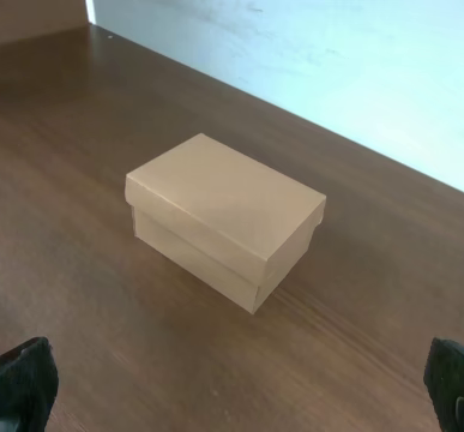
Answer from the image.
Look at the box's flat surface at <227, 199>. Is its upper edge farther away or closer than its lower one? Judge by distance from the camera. Farther away.
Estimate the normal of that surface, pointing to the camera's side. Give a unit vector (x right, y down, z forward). (0.11, -0.73, -0.68)
